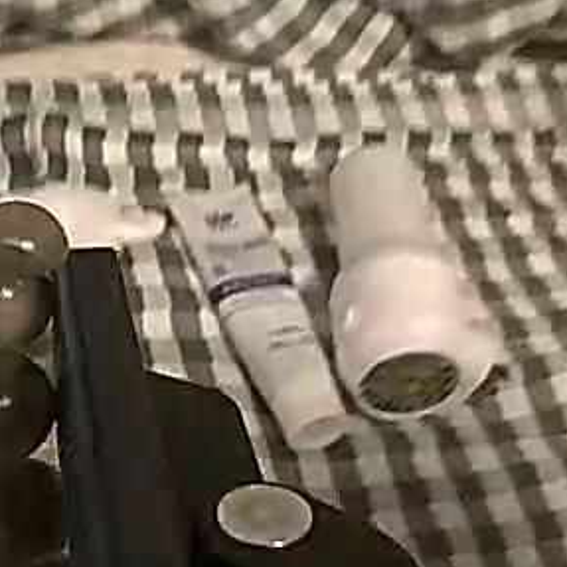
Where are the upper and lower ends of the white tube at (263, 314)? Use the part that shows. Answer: (198, 183) and (327, 445)
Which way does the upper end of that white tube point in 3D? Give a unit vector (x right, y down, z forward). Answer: x=-0.35, y=-0.65, z=0.67
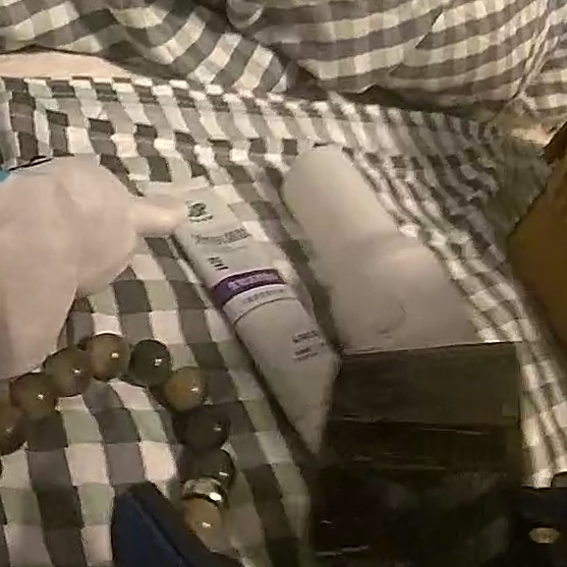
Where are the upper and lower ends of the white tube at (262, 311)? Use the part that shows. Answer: (182, 188) and (331, 440)
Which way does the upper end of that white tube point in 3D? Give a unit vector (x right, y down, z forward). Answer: x=-0.50, y=-0.70, z=0.51
